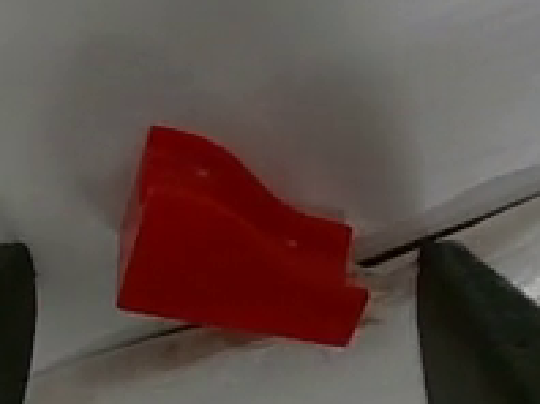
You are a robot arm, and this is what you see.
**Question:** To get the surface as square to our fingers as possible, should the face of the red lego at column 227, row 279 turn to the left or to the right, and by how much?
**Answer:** turn it to the left by 6 degrees

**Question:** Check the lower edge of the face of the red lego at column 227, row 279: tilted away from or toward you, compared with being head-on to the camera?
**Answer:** away from me

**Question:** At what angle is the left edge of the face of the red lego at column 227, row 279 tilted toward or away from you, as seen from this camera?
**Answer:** toward me by 6 degrees

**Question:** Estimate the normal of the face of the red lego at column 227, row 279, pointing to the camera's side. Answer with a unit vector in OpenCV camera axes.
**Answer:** [0.11, 0.53, -0.84]

